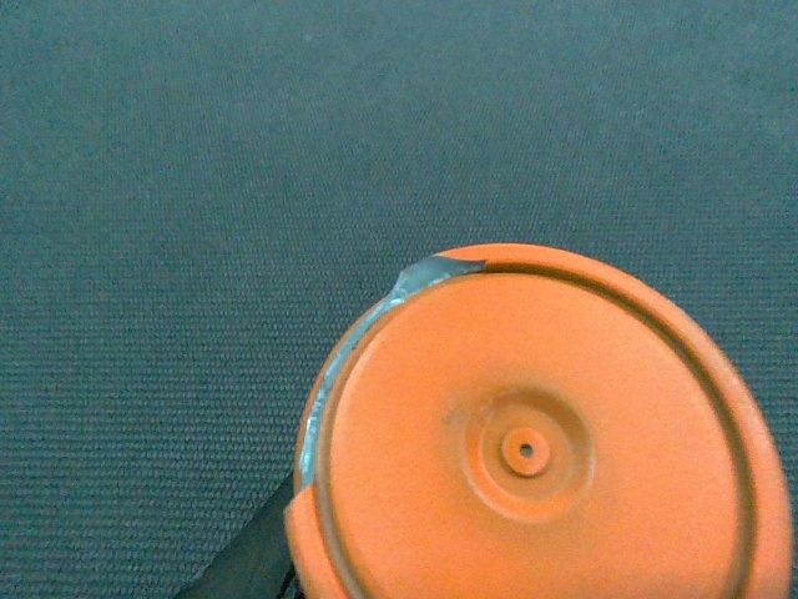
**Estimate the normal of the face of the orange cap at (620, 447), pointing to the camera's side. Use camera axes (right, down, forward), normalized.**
x=-0.05, y=-0.27, z=-0.96

